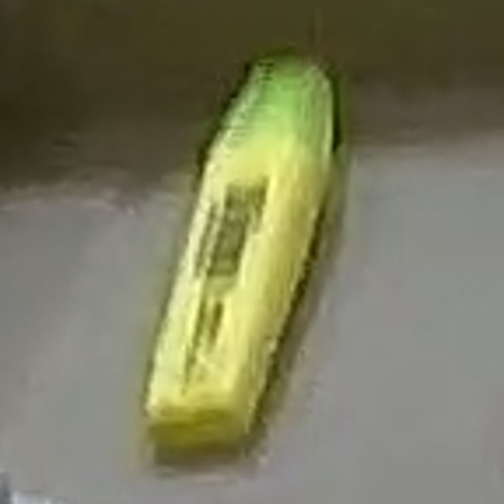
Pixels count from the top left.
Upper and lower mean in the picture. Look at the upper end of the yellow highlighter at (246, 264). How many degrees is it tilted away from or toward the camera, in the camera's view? 44° away.
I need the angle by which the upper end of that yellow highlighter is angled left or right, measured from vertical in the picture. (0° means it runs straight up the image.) 15° right.
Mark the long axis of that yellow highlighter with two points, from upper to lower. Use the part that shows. (304, 56) and (190, 472)
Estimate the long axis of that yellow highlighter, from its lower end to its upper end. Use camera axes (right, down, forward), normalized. [0.19, -0.70, 0.69]
